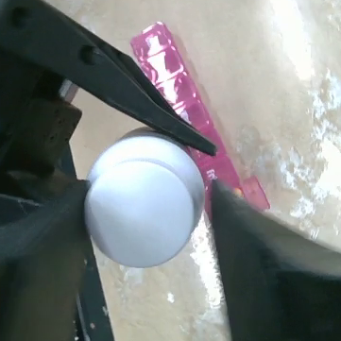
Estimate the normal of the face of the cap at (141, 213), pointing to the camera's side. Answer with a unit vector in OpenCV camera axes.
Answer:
[-0.05, 0.17, -0.98]
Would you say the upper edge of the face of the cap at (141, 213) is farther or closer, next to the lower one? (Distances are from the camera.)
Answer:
Closer.
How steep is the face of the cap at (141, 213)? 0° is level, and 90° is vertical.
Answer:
17 degrees.
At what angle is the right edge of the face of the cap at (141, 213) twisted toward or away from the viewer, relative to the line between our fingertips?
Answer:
6 degrees toward.
